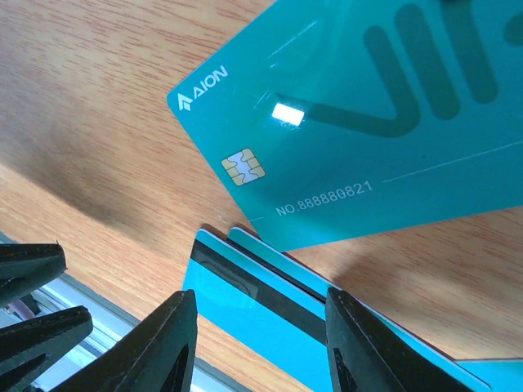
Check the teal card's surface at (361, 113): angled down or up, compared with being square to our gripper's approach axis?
down
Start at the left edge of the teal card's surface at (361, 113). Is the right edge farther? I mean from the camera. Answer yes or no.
no
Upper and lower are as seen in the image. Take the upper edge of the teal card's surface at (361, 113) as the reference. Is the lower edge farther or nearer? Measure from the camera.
farther
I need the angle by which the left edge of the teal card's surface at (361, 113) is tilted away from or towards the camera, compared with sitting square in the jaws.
away by 26 degrees
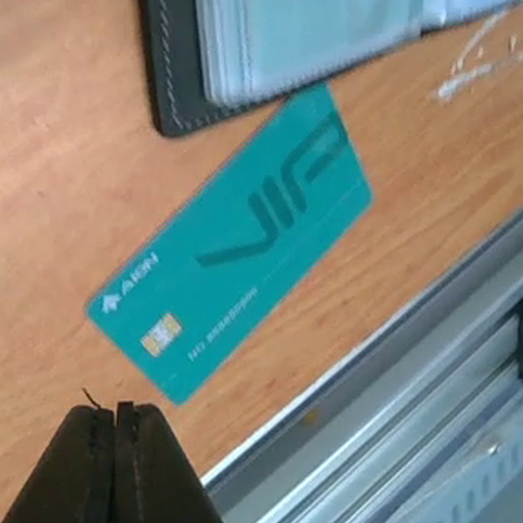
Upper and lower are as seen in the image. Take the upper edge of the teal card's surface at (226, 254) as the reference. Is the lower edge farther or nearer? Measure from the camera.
farther
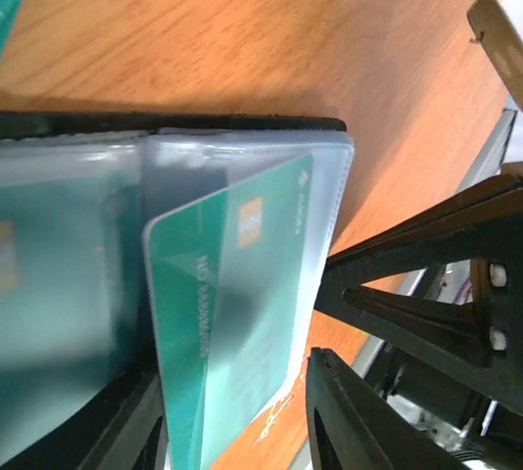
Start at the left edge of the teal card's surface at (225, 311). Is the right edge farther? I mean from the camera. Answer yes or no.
yes
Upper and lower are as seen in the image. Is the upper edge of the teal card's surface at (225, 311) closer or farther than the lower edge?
closer
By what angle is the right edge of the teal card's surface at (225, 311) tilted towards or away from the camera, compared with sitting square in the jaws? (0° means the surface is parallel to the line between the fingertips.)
away by 51 degrees
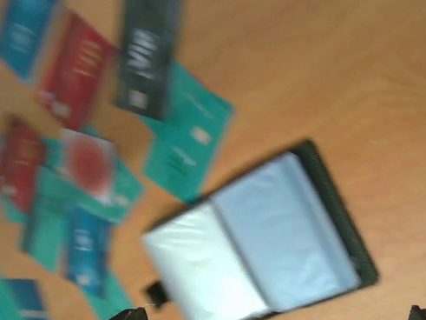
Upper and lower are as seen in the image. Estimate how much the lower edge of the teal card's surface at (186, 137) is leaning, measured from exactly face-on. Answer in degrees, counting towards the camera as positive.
-6
